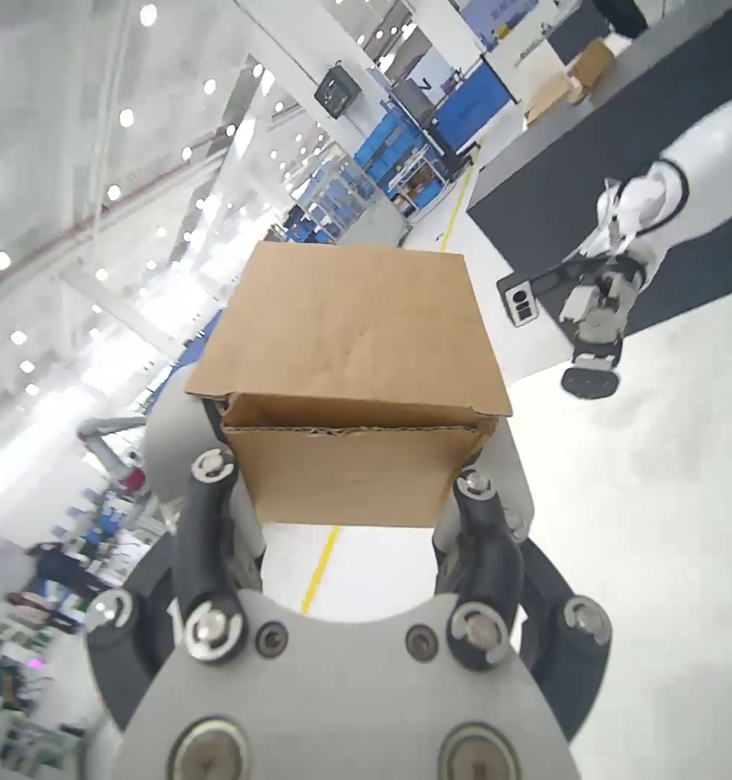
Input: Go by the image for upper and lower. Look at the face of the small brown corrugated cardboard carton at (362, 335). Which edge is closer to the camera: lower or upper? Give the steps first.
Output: Normal (right, down, forward): x=0.09, y=-0.63, z=-0.77
Result: The lower edge.
